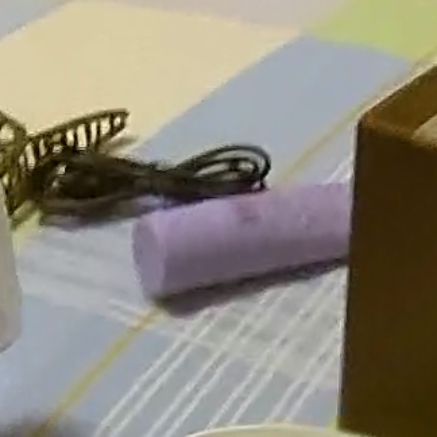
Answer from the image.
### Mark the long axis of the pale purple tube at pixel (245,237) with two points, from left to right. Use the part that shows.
(135,262) and (355,215)

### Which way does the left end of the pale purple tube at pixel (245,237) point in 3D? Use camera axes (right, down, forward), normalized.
x=-0.89, y=0.18, z=-0.41

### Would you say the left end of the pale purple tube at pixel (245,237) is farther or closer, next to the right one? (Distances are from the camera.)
Closer.

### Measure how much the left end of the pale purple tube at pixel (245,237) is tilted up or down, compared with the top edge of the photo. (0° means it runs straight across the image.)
12 degrees down.

